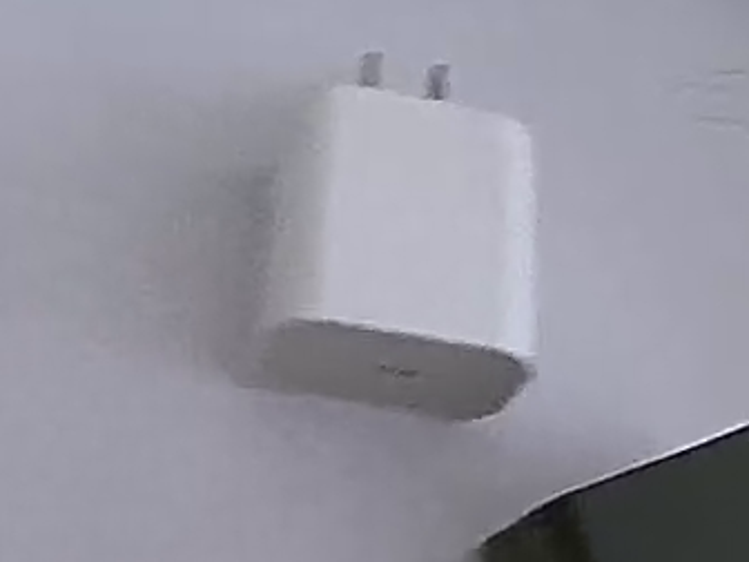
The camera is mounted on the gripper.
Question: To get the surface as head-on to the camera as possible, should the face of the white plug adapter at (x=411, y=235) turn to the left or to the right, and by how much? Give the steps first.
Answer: Normal (right, down, forward): (0.27, -0.43, -0.86)
Result: turn it 19 deg left

